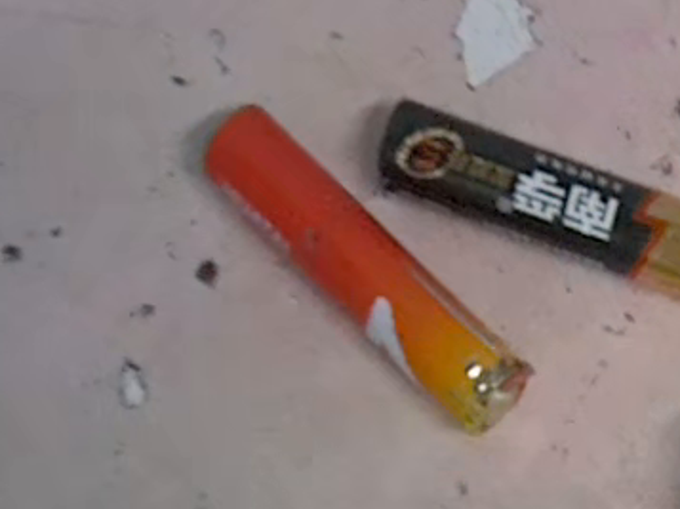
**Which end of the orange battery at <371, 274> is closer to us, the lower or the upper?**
the lower end

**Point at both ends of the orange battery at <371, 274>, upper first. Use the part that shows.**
<221, 123> and <505, 410>

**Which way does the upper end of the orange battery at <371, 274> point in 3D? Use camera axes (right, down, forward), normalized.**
x=-0.67, y=-0.64, z=0.38

